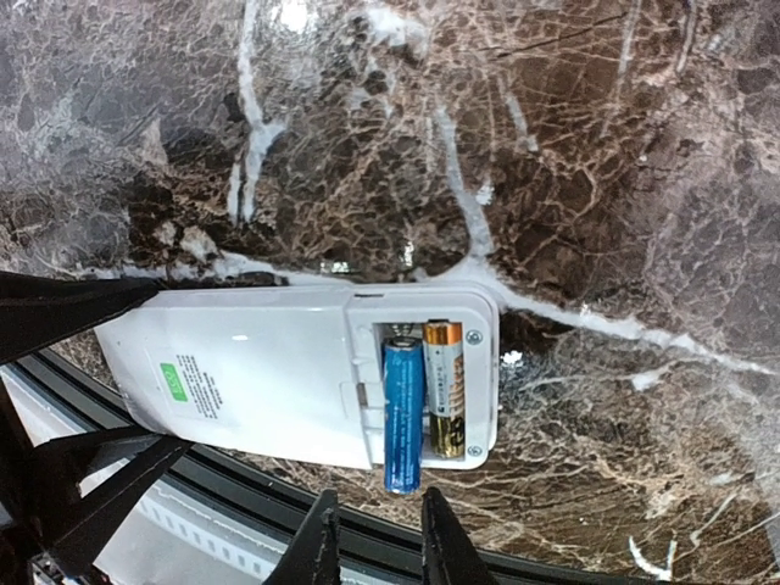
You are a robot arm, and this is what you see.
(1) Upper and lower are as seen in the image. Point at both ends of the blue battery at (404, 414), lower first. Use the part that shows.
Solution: (404, 493) and (404, 336)
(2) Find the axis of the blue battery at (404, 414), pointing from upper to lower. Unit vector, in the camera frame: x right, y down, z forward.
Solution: x=0.01, y=0.99, z=0.14
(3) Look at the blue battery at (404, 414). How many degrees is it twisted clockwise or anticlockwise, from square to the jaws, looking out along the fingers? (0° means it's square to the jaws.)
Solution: Anticlockwise by 1 degree.
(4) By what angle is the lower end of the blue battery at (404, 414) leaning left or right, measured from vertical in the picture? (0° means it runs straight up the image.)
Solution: 0 degrees.
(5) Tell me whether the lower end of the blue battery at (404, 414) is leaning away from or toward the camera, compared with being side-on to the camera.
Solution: Away from the camera.
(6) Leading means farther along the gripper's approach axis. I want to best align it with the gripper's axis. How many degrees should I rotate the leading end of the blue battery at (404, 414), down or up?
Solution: Turn it down by 72 degrees.
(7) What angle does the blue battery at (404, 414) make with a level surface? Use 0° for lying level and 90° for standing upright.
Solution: 17 degrees.
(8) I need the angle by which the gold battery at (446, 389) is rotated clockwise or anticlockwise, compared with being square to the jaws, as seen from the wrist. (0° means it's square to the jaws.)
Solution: Anticlockwise by 6 degrees.
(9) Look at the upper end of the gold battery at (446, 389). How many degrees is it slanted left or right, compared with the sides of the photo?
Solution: Left by 2 degrees.
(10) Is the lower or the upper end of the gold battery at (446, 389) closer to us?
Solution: The upper end.
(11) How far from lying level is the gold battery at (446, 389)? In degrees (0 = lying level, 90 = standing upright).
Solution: 1 degree.
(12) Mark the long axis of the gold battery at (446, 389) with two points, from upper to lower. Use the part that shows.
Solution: (443, 321) and (448, 457)
